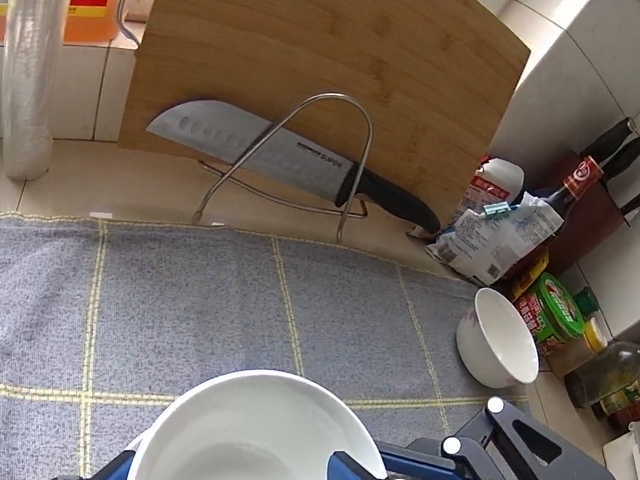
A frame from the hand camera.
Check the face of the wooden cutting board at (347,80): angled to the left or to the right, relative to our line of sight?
right
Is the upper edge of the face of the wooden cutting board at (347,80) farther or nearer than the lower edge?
nearer
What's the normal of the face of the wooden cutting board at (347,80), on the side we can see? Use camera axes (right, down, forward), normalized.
[0.38, 0.49, -0.79]
